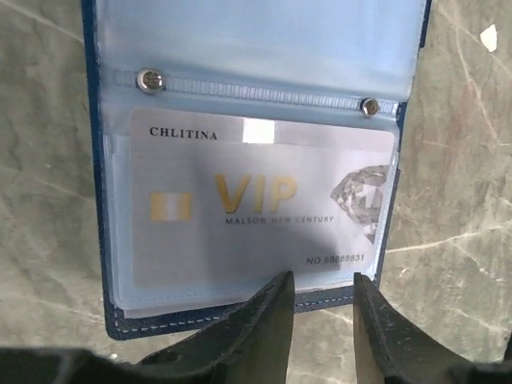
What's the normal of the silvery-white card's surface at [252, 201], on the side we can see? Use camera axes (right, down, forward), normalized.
(0.29, 0.27, -0.92)
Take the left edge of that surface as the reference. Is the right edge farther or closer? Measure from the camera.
Farther.
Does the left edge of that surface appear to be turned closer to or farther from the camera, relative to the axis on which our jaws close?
Closer to the camera.
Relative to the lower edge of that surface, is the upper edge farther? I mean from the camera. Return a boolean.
False
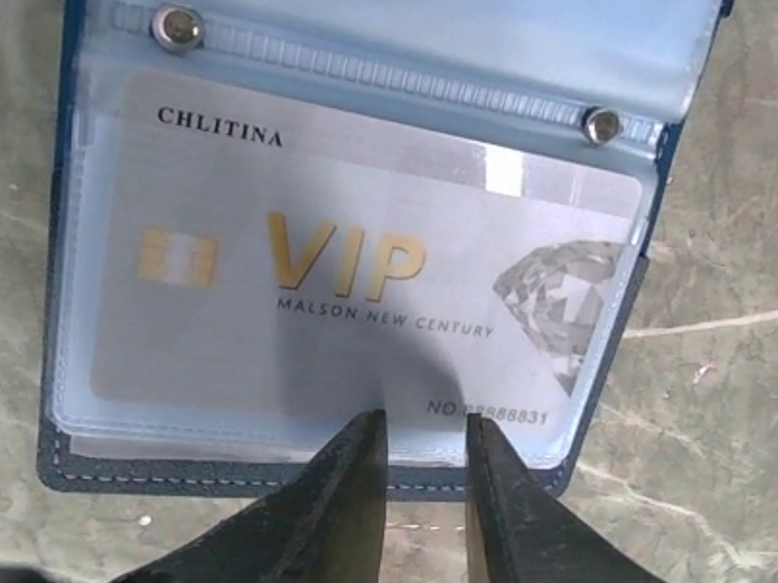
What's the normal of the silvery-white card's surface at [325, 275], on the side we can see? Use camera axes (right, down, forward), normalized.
(0.20, 0.37, -0.91)
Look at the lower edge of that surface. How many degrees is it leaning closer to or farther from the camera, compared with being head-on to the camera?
21° farther from the camera.
